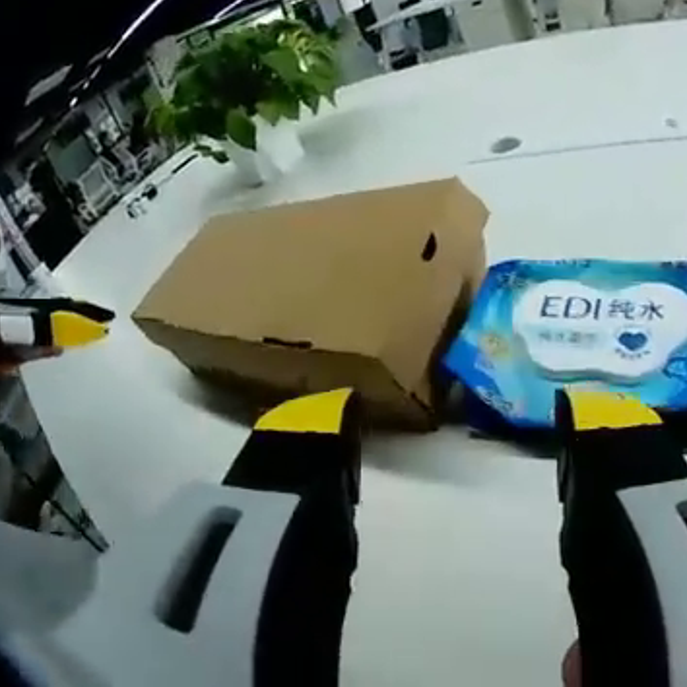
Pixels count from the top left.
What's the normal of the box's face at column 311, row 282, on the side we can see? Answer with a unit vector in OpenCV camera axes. [-0.47, -0.57, -0.67]
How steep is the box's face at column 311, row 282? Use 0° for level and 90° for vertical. 2°
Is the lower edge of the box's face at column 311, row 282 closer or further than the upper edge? closer
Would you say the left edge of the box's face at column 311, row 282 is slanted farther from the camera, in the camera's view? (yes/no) yes
